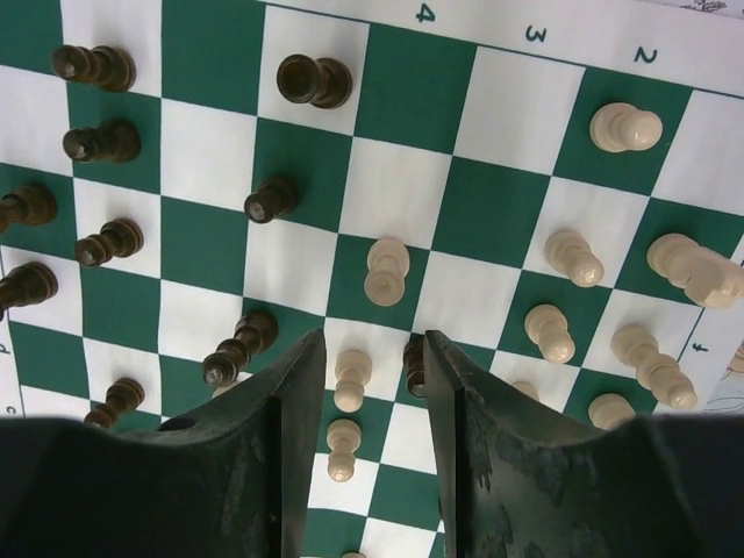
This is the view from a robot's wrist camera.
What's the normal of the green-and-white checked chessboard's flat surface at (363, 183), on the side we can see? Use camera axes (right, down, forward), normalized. [-0.10, 0.35, -0.93]
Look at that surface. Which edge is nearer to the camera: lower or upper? Upper
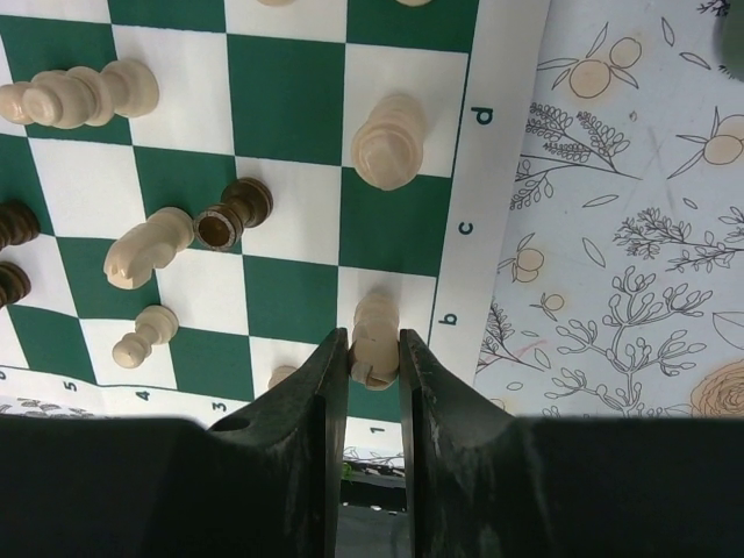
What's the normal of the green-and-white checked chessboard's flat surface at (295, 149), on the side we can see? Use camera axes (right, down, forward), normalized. [-0.11, 0.45, -0.88]
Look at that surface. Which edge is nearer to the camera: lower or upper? Upper
